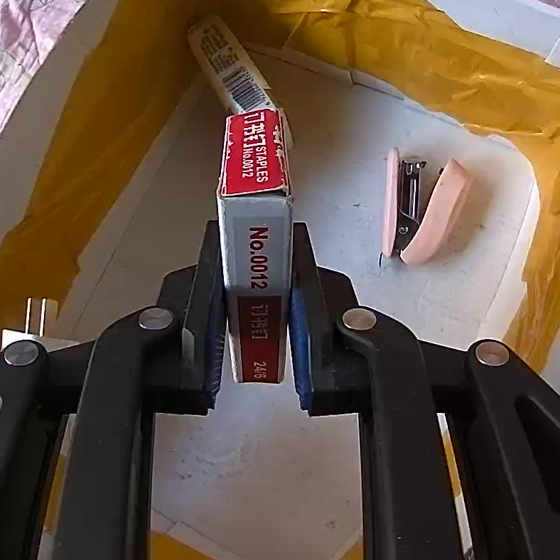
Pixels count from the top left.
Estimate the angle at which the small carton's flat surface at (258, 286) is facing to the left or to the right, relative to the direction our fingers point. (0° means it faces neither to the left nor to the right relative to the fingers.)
0°

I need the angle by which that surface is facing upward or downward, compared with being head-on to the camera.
45° down

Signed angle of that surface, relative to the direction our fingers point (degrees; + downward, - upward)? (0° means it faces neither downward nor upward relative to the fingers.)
8

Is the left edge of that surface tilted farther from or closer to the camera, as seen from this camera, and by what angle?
0°

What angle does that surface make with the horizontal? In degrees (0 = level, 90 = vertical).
48°

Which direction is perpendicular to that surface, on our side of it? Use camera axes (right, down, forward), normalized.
[0.04, 0.69, -0.72]

